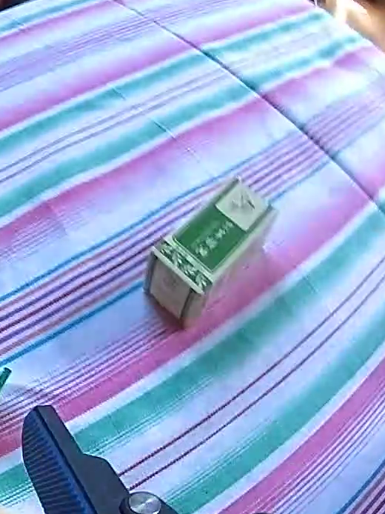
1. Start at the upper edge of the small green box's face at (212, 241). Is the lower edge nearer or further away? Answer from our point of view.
nearer
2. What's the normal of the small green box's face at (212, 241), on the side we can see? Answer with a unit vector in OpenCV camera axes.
(0.20, -0.57, -0.80)
